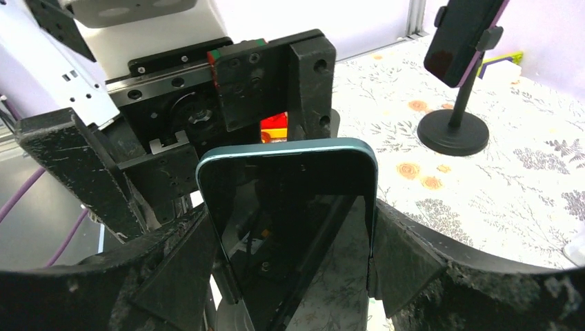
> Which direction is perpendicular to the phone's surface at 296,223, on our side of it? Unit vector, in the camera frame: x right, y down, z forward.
[-0.05, 0.48, -0.88]
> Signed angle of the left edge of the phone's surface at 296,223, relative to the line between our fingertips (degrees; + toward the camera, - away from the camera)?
-2
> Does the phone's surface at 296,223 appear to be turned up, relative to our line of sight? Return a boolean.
false
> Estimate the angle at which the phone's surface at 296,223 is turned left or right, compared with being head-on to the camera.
left by 3°
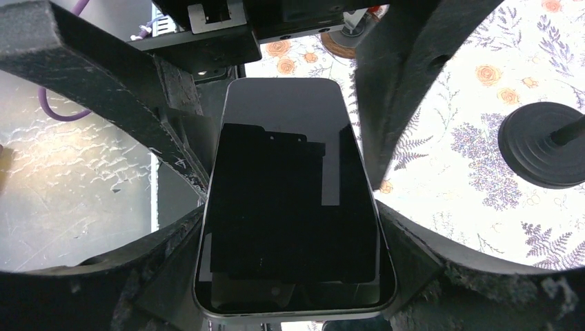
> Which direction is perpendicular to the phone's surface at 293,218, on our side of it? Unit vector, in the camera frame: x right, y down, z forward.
[0.02, -0.66, -0.75]
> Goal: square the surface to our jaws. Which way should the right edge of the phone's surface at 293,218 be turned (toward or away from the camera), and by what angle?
turn it toward the camera by 2°
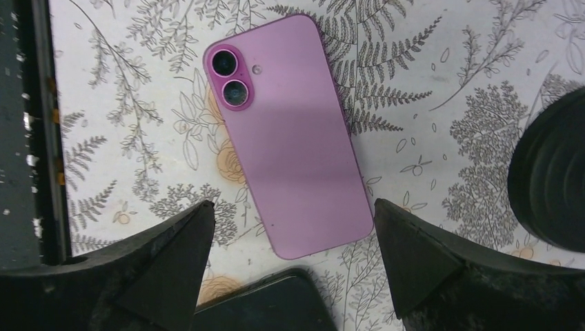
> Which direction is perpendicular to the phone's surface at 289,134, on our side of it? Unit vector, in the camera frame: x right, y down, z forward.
[0.04, 0.22, -0.98]
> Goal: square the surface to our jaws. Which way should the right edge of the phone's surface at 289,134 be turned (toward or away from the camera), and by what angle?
turn it toward the camera by 3°
